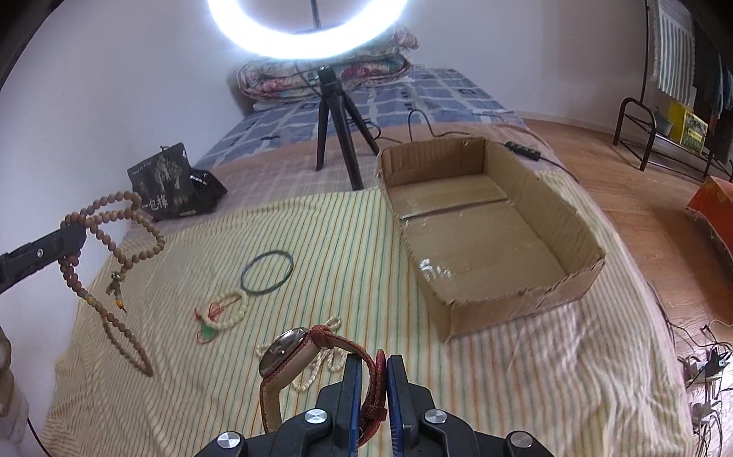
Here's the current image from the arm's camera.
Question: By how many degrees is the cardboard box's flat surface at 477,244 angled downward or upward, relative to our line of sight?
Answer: Up by 47°.

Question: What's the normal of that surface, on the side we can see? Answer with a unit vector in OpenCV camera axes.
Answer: x=-0.18, y=-0.76, z=-0.63

